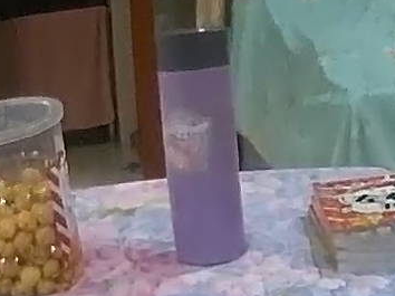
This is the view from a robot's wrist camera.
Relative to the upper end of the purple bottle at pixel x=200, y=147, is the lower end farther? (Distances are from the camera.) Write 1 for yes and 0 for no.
1

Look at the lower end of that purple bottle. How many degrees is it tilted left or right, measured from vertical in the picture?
4 degrees right

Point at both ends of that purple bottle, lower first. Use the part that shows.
x=212, y=265 and x=193, y=30

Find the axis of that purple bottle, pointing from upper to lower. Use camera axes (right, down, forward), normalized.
[0.09, 0.98, 0.17]

